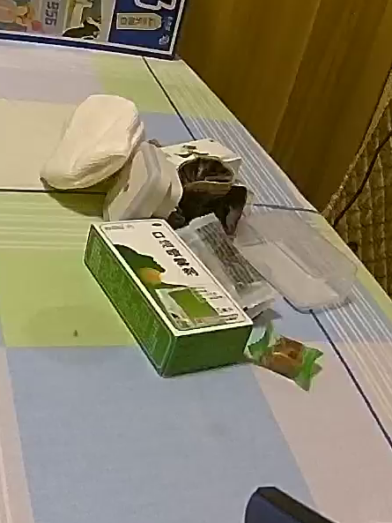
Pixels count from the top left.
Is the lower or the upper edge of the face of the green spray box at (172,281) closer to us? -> lower
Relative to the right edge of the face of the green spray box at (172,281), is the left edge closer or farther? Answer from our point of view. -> closer
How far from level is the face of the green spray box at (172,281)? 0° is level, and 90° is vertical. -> 2 degrees
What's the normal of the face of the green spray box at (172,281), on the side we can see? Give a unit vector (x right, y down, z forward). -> [0.27, -0.81, -0.52]
